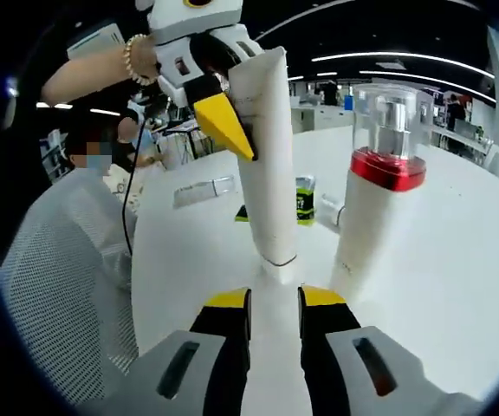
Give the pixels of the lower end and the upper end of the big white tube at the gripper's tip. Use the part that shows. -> 280,282 and 257,49
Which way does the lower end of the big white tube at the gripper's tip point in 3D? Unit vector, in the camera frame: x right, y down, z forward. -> [0.15, 0.86, 0.50]
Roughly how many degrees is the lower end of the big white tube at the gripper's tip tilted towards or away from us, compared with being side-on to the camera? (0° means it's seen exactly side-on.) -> away by 27 degrees
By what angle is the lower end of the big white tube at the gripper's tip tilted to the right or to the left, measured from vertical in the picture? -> right by 6 degrees
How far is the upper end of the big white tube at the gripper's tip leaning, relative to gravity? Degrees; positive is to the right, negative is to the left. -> 1
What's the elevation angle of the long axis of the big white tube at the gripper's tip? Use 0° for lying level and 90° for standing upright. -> 88 degrees
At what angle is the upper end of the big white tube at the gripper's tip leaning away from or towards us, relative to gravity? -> away by 2 degrees
